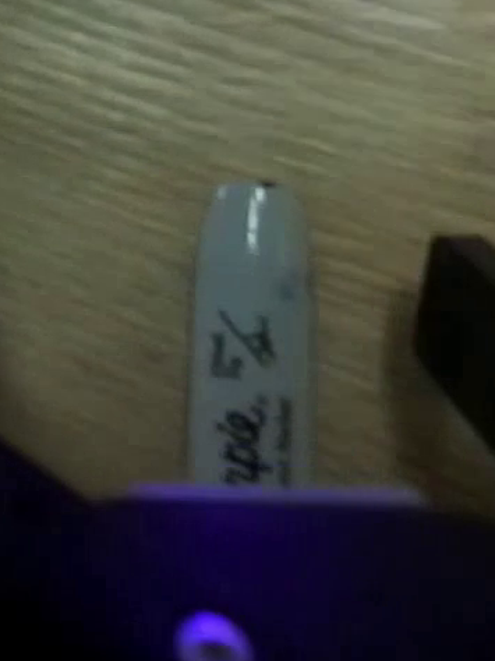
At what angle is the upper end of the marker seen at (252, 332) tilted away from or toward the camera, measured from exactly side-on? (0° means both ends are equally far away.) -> Away by 1°.
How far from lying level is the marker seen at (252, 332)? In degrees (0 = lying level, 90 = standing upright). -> 7°.
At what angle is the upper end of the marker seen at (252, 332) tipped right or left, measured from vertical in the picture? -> Right by 2°.
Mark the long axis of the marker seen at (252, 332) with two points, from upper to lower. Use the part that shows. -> (258, 181) and (246, 488)
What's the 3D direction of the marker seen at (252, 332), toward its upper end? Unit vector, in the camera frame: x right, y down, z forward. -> x=0.06, y=-1.00, z=0.02
